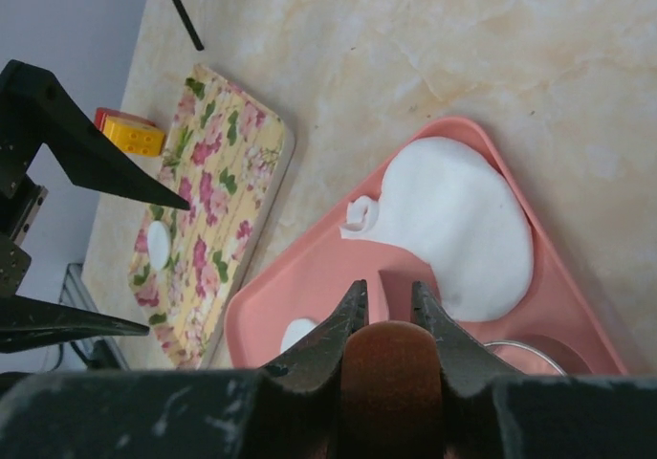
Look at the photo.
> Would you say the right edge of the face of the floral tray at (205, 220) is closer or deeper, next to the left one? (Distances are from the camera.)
Closer
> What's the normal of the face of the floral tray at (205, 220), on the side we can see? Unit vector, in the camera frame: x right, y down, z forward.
(-0.73, -0.07, -0.68)
